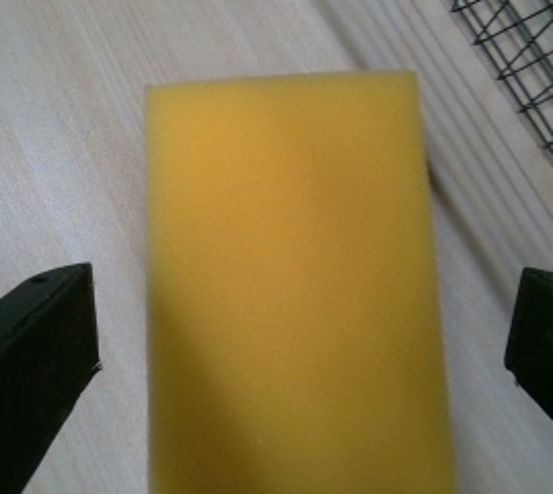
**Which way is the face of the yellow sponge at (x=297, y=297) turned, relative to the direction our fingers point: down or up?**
up

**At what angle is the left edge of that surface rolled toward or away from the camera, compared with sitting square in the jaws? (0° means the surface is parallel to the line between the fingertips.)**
1° away

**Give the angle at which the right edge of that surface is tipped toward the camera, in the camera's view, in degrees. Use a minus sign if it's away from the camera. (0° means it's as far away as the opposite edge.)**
-4

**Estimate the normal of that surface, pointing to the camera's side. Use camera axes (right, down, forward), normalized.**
[0.03, -0.12, -0.99]

